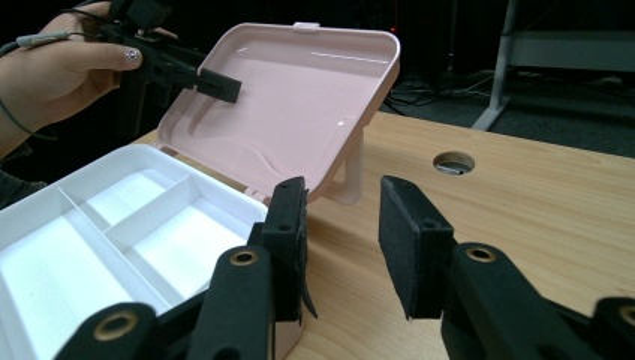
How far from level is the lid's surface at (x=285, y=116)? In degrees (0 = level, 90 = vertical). 28 degrees.
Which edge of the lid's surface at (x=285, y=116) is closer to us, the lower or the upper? Lower.
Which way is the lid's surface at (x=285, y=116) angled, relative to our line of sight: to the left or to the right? Left.
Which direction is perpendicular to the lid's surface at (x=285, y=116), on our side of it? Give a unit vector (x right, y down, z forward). (-0.38, -0.40, -0.83)
